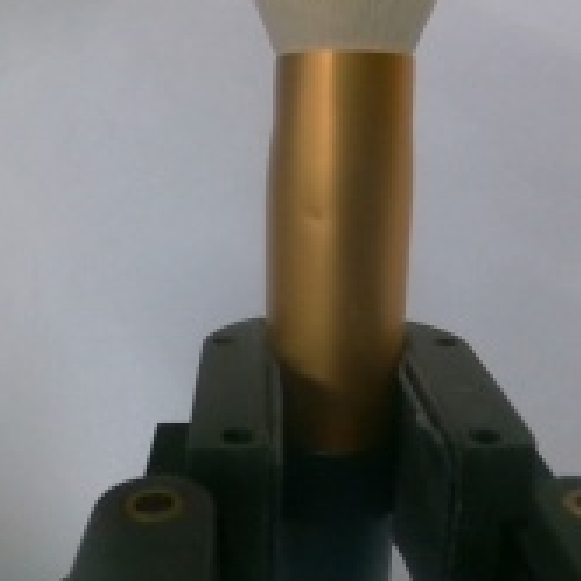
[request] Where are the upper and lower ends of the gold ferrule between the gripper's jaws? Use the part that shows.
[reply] (342, 50) and (335, 453)
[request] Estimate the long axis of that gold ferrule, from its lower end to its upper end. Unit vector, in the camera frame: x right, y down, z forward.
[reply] x=-0.01, y=-0.96, z=-0.29
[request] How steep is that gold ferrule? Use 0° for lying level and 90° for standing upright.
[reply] 45 degrees
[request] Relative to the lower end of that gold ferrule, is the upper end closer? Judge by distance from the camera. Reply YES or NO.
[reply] YES
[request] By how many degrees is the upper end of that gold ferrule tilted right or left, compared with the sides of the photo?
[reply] 1 degree right
